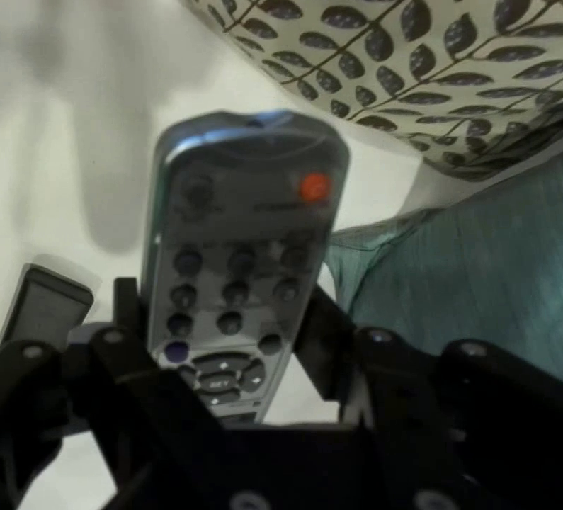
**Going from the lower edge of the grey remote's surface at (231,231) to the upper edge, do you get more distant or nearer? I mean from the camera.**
nearer

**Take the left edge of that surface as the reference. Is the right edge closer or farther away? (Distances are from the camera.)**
farther away

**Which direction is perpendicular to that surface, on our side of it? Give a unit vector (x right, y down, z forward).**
[0.32, 0.54, -0.78]

